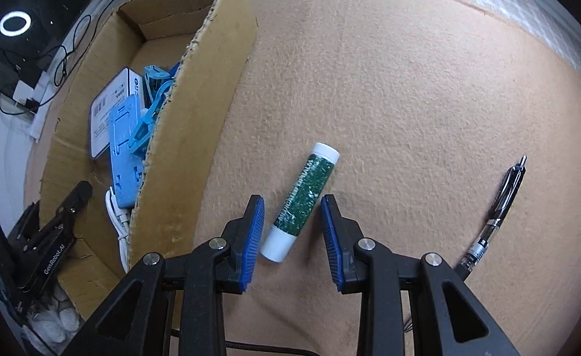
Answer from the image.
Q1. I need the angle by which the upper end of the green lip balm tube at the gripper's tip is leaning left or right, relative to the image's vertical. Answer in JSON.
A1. {"direction": "right", "degrees": 27}

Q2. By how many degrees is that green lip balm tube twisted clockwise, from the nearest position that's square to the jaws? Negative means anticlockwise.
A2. 29

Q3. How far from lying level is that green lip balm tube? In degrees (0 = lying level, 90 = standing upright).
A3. 0 deg.

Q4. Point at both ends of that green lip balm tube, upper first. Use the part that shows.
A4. <328, 145> and <269, 259>

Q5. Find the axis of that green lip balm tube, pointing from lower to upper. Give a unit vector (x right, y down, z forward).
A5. (0.45, -0.89, 0.03)

